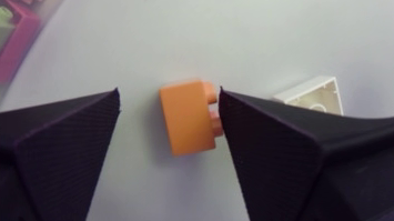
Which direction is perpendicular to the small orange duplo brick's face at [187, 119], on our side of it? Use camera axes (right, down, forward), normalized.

(0.03, 0.19, -0.98)

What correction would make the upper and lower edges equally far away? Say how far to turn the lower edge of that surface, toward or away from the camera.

Turn it toward the camera by 13°

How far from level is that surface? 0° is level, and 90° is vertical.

0°

